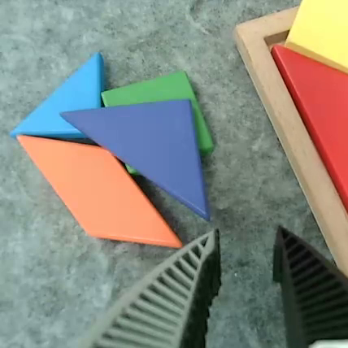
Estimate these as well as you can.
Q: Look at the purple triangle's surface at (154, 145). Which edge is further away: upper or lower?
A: the upper edge
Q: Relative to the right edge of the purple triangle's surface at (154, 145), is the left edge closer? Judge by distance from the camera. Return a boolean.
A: false
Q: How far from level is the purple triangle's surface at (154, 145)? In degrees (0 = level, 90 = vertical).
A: 3 deg
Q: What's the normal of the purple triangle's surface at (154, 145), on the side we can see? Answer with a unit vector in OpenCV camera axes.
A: [-0.12, -0.29, -0.95]
